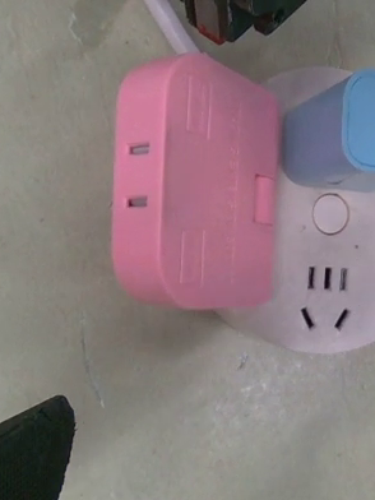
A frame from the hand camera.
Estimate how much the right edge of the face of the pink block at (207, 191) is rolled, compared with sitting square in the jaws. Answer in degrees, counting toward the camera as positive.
-49

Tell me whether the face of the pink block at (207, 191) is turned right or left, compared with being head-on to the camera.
Right.

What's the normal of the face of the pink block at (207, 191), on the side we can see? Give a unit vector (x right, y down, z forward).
x=0.65, y=0.02, z=-0.76

